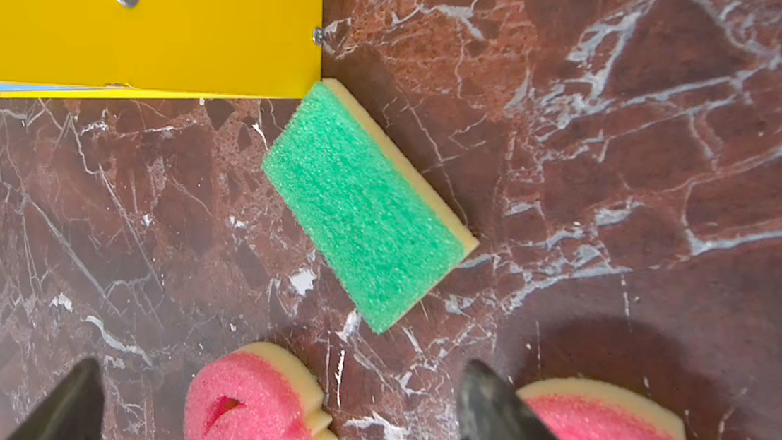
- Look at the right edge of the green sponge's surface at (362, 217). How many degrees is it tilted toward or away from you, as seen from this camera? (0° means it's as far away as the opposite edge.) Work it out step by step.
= Normal (right, down, forward): x=-0.47, y=0.17, z=-0.87
Result: toward me by 32°
